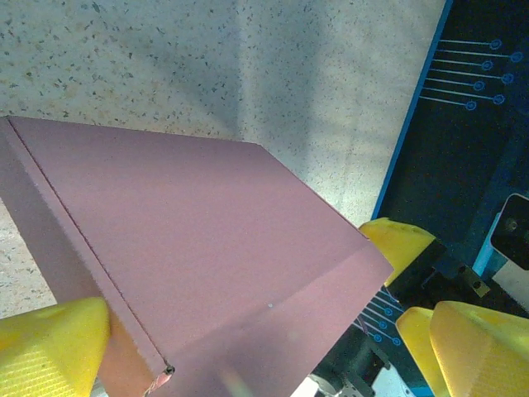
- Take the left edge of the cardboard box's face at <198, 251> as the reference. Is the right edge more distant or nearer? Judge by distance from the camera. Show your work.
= Normal (right, down, forward): (0.46, -0.78, -0.42)
Result: More distant.
